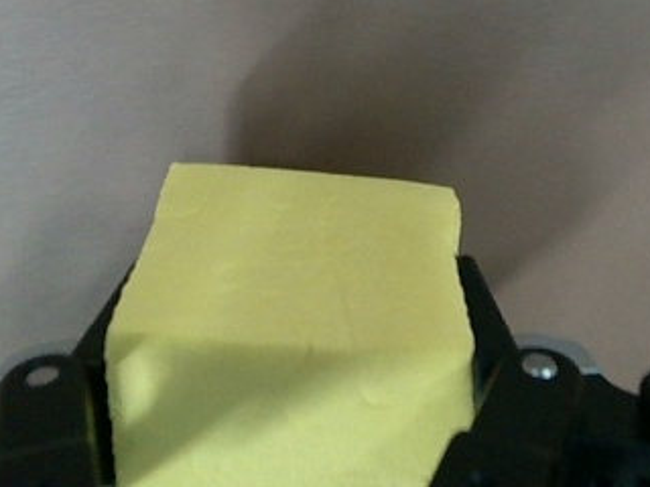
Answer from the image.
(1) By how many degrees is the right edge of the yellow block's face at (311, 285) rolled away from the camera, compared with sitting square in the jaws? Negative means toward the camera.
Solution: 5
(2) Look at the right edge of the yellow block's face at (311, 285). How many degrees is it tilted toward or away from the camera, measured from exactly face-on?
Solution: 4° away from the camera.
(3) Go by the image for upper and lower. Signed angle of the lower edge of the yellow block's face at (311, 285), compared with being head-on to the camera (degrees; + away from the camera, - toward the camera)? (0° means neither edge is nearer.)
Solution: -51
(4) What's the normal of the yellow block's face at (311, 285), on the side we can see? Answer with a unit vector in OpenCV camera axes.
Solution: x=0.05, y=-0.81, z=-0.58
